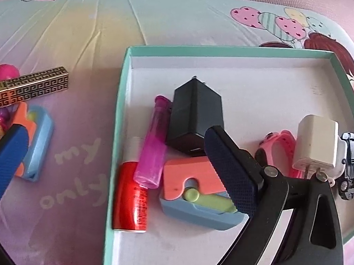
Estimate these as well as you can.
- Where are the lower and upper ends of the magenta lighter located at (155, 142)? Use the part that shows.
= (145, 188) and (164, 96)
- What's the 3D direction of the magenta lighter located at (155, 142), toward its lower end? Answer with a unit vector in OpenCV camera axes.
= x=-0.09, y=0.82, z=-0.56
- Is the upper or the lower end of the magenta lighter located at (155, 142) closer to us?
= Lower.
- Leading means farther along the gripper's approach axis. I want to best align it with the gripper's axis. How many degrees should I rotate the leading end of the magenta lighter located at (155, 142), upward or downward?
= Turn it down by 25°.
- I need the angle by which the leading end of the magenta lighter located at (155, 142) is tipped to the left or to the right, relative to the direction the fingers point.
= Right by 18°.
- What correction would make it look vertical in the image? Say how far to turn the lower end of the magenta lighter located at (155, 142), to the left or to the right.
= Turn it right by 12°.
